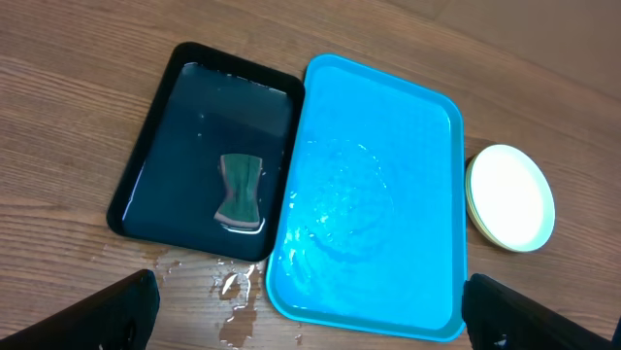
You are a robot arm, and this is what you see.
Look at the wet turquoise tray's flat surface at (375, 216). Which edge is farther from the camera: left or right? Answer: Right.
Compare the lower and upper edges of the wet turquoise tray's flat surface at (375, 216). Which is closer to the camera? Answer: Lower.
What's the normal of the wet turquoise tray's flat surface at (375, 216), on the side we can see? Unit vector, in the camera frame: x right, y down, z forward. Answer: (0.31, -0.31, -0.90)
